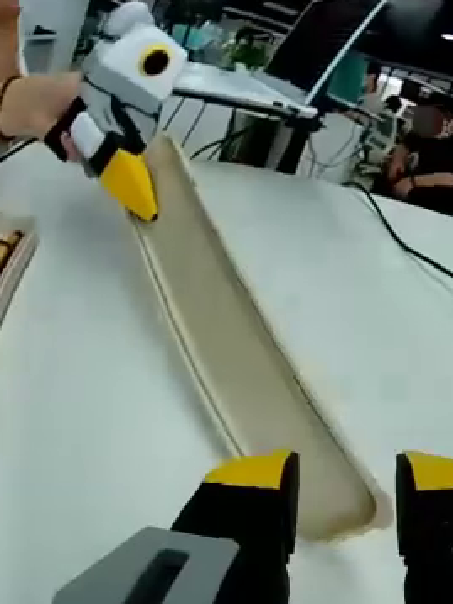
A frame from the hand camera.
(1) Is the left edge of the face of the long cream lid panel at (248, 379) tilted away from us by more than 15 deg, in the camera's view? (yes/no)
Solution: yes
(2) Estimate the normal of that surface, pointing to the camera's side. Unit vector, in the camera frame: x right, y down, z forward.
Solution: [-0.59, -0.16, -0.79]
